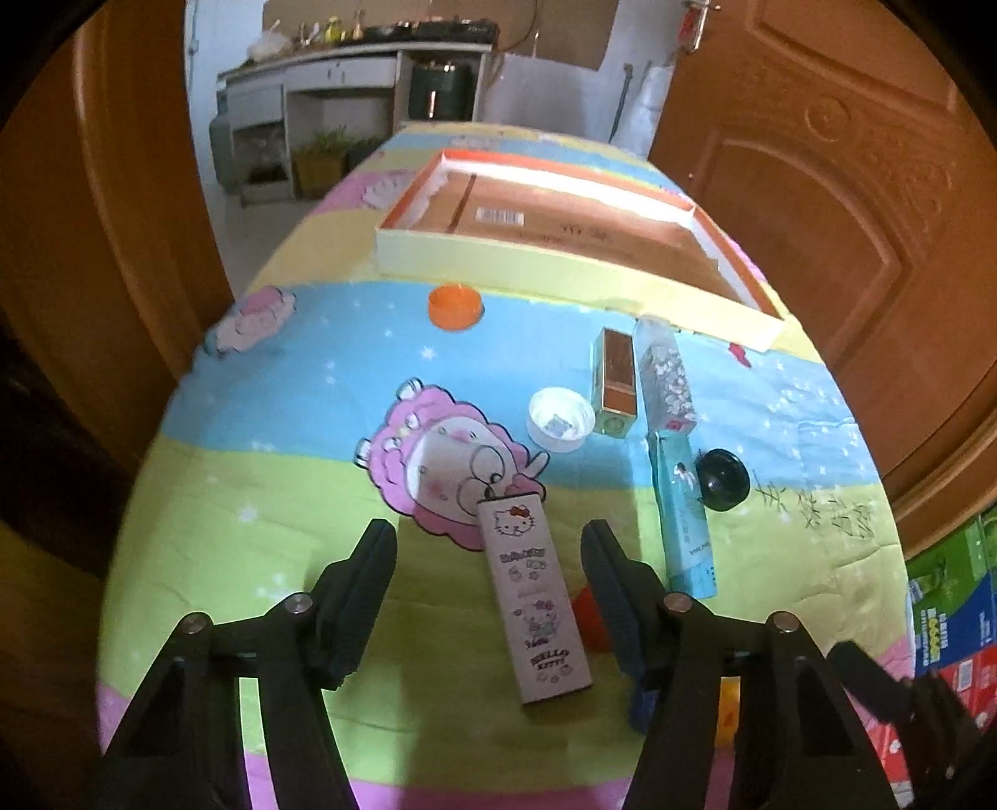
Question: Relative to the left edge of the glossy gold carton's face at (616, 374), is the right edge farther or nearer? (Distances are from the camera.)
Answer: Farther.

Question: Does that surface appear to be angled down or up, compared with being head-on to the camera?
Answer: Up.

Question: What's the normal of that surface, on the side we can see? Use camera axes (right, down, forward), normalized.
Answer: (0.14, -0.61, -0.78)

